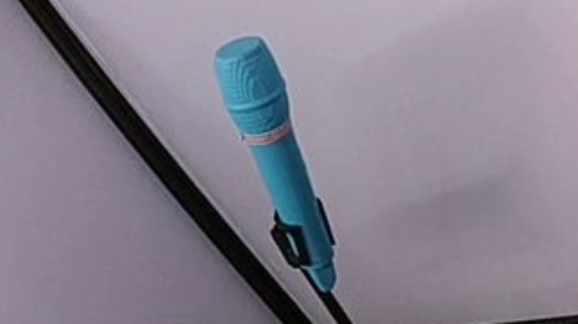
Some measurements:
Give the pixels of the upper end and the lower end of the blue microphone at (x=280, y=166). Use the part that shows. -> (x=235, y=40) and (x=325, y=291)
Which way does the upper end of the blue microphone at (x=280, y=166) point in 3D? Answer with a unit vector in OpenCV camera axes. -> [-0.28, -0.79, -0.55]
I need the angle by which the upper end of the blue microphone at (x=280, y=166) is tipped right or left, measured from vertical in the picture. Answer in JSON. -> {"direction": "left", "degrees": 20}
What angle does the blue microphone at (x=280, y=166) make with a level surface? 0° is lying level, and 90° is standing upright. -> 61°.
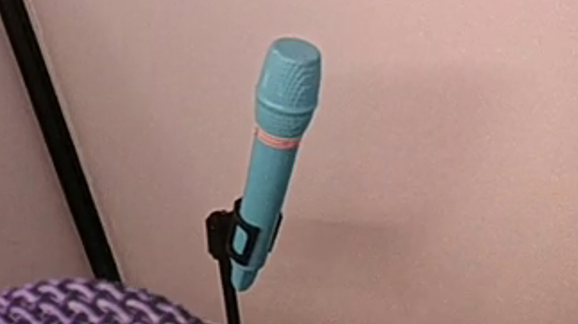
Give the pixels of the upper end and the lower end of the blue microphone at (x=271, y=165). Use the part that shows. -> (x=298, y=39) and (x=239, y=291)
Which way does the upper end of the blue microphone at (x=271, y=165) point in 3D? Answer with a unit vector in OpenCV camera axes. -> [0.20, -0.77, -0.60]
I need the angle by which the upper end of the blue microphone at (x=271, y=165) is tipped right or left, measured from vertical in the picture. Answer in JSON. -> {"direction": "right", "degrees": 13}
